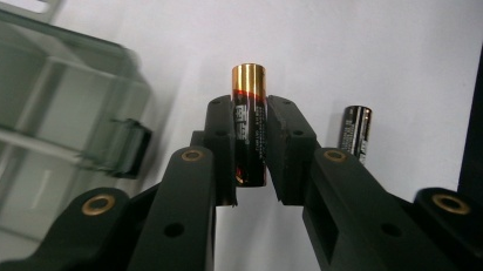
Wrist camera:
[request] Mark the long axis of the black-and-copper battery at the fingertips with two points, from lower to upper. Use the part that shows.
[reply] (250, 186) and (249, 63)
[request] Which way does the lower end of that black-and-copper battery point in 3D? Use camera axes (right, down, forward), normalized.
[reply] x=0.01, y=1.00, z=0.01
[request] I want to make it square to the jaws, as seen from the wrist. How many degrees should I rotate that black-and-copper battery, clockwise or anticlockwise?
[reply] 0 degrees
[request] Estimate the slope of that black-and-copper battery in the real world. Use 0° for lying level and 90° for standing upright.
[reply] 12 degrees
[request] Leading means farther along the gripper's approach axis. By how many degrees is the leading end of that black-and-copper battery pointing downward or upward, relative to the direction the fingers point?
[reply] up by 74 degrees
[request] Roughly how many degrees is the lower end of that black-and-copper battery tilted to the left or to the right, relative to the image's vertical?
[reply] 0 degrees
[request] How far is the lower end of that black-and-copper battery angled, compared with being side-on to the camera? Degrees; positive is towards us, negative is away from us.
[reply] 2
